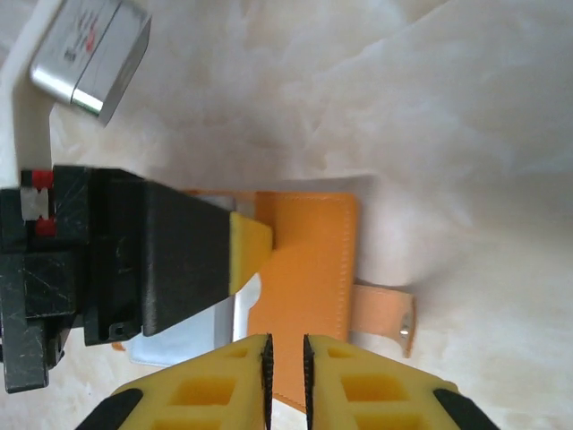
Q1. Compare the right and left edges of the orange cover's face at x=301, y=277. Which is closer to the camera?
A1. The right edge.

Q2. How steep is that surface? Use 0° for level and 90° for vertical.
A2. 2 deg.

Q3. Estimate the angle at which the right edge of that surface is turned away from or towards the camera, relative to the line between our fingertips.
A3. Towards the camera by 31 deg.

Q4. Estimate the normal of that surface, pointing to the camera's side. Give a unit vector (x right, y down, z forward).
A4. [-0.52, -0.02, -0.86]

